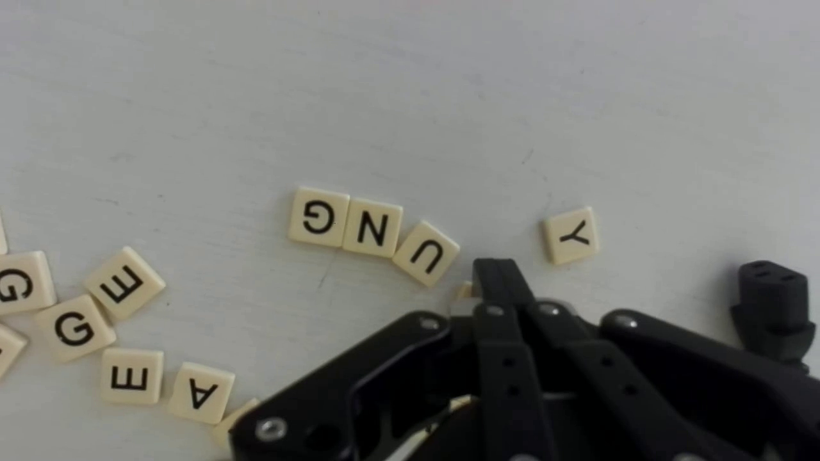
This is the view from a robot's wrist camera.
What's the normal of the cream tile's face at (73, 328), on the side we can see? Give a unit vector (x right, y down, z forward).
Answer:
x=0.13, y=0.13, z=-0.98
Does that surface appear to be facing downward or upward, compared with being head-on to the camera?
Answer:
down
